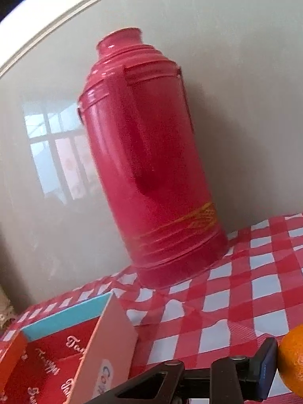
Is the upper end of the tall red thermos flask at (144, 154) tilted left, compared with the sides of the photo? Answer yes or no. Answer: yes
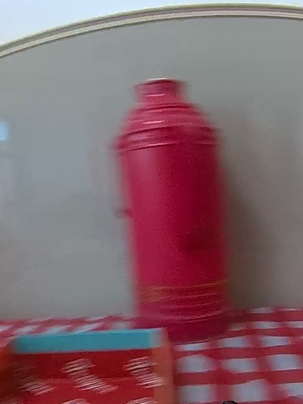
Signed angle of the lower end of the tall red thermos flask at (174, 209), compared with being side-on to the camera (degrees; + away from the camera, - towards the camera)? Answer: 1
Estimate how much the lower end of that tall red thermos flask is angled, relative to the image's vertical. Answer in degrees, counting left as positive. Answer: -5
